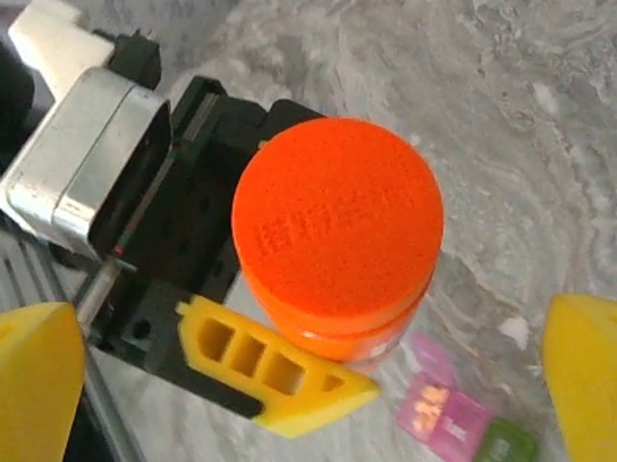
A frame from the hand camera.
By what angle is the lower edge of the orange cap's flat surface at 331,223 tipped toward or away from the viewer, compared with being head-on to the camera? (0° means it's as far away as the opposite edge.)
16° toward
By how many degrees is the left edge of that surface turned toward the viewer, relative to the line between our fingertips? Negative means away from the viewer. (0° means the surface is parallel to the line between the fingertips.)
1
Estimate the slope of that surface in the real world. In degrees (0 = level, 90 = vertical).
35°
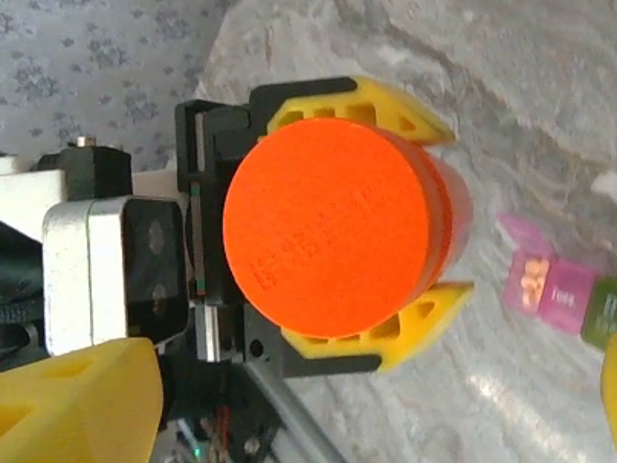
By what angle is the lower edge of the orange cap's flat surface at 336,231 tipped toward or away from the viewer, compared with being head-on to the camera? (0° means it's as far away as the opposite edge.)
7° away
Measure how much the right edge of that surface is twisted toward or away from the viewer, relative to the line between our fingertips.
10° toward
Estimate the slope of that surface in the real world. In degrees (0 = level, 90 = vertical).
33°
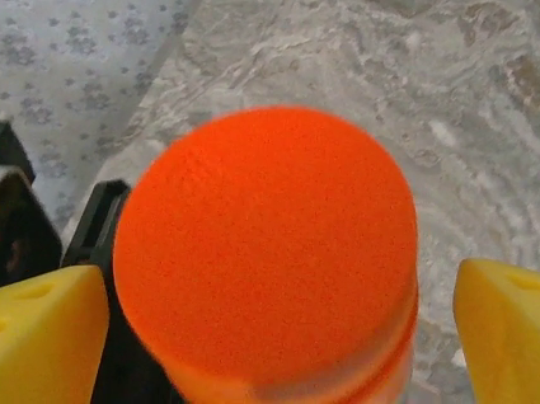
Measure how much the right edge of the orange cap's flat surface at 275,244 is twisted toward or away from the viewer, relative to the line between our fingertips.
3° toward
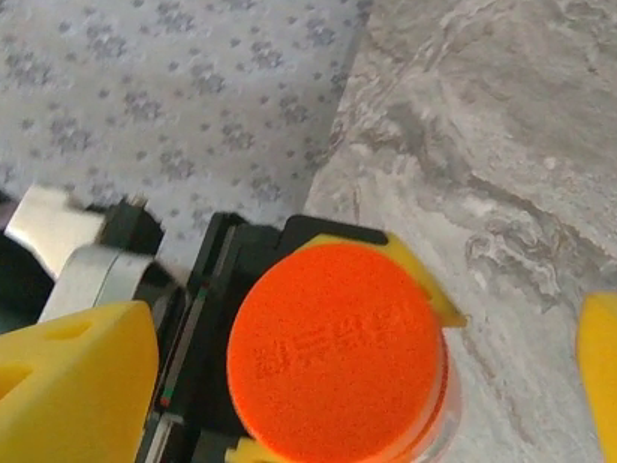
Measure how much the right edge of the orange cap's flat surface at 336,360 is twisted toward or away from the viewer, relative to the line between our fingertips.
7° toward
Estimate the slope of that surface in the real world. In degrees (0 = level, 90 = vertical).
44°
